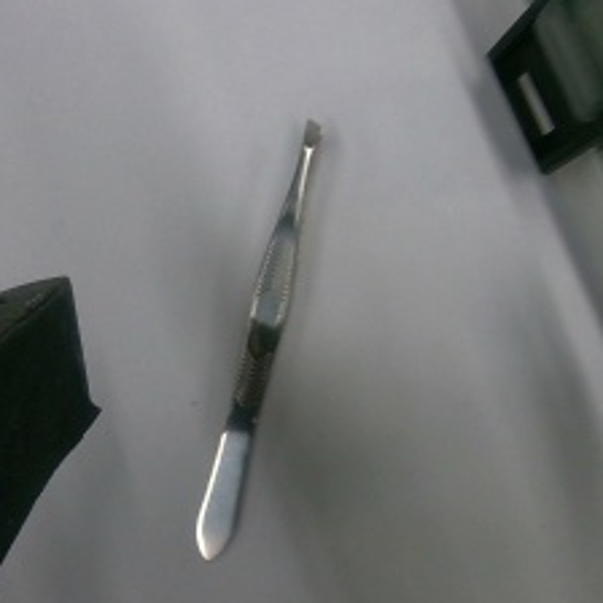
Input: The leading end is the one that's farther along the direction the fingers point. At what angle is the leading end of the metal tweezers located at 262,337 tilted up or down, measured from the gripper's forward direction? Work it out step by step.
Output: Ends: upper 313,126; lower 208,559
Axis, lower to upper (right, down, forward): (0.23, -0.97, 0.08)
Fingers: (0.02, -0.30, 0.96)
Result: 68° up
